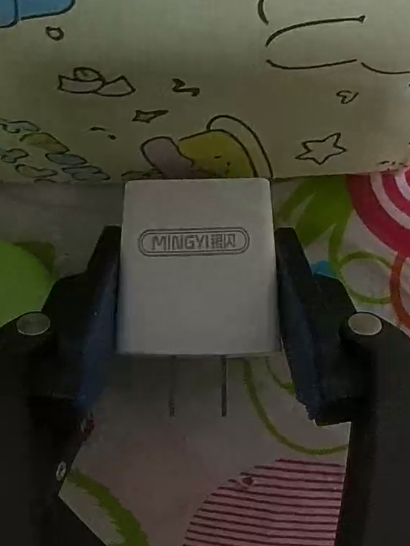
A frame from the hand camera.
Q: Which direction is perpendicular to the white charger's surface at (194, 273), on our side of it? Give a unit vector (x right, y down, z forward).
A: [-0.02, -0.21, -0.98]
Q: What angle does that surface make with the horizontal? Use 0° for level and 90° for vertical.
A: 1 degree
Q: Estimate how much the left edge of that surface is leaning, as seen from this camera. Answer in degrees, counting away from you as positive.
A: 2
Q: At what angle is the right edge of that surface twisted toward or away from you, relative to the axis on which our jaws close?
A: 2 degrees toward
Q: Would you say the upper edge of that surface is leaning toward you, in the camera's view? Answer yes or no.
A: no
